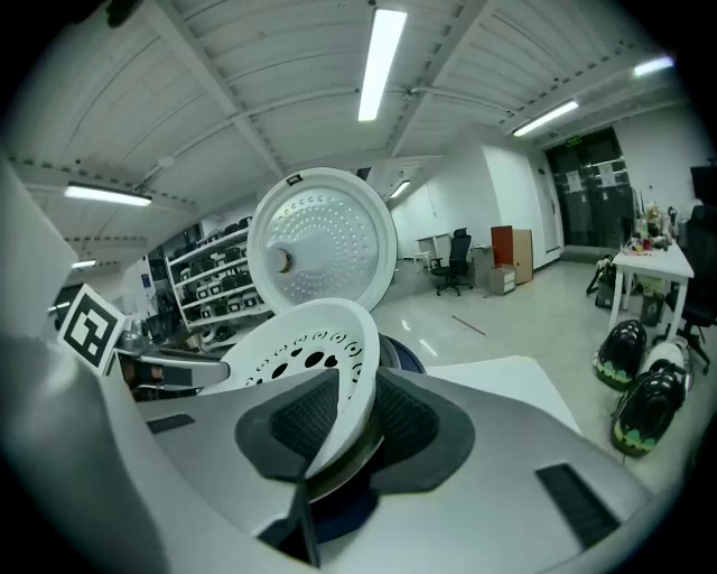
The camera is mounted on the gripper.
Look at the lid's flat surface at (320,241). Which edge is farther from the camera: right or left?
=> the left edge
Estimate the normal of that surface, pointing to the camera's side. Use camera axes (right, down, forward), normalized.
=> (-0.19, 0.19, -0.96)
